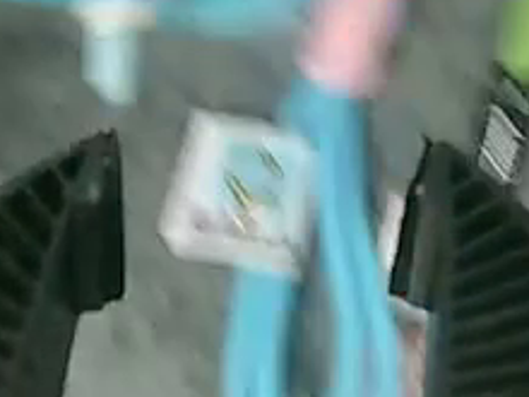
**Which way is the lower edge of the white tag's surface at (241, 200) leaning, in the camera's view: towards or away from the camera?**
Away

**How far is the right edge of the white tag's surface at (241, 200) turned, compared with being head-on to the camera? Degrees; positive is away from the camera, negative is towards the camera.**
2

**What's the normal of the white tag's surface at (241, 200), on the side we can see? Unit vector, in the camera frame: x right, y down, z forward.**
x=0.05, y=0.29, z=-0.95

